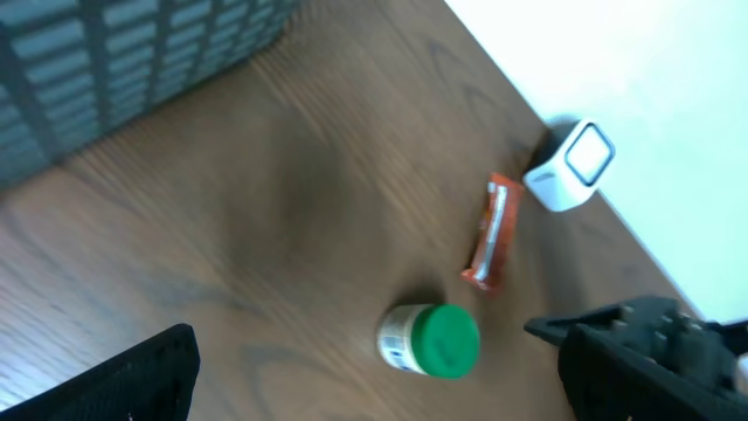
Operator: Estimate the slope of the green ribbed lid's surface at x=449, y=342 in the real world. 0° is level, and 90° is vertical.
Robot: 1°.
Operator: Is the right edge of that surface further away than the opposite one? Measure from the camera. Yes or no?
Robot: Yes.
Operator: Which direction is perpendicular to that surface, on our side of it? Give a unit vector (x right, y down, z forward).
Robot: (0.49, -0.21, -0.84)
